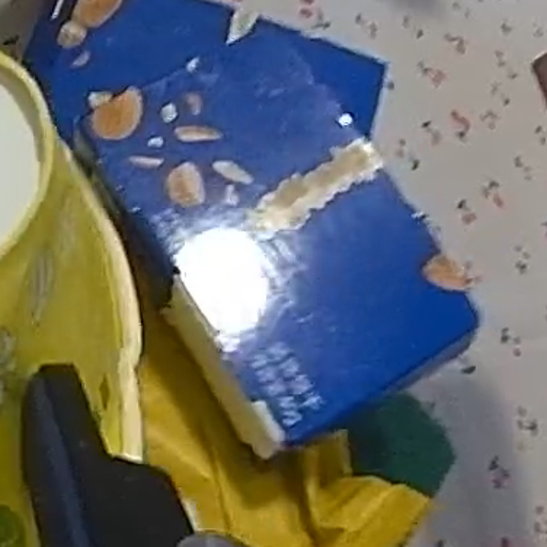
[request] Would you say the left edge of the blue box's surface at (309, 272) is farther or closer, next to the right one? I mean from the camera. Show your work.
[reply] Normal (right, down, forward): x=0.23, y=-0.34, z=-0.91
Result: closer
